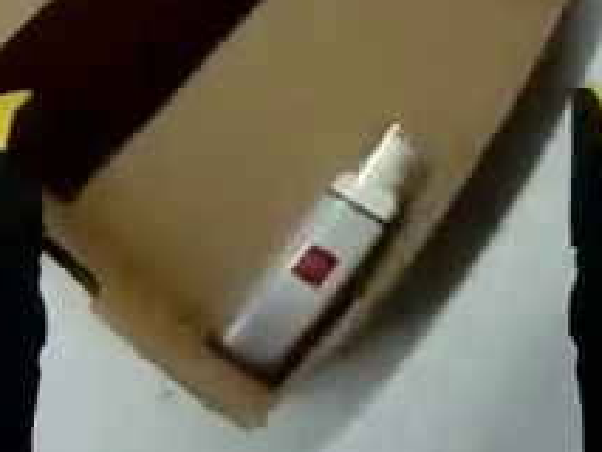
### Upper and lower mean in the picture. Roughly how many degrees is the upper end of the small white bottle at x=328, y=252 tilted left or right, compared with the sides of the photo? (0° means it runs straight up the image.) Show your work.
Ends: upper x=411, y=133; lower x=238, y=362
Result: 37 deg right.

